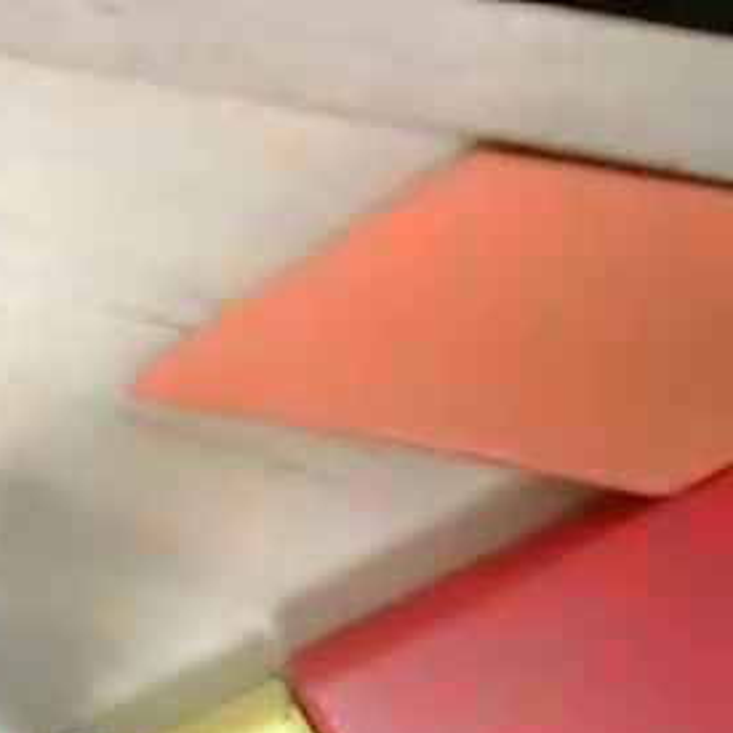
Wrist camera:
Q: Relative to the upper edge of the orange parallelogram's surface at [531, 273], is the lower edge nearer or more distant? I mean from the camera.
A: more distant
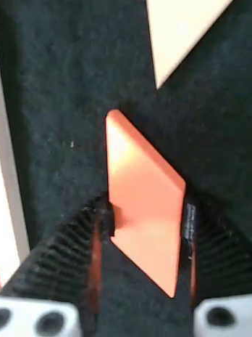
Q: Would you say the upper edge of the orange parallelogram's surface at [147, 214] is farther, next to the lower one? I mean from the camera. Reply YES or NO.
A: NO
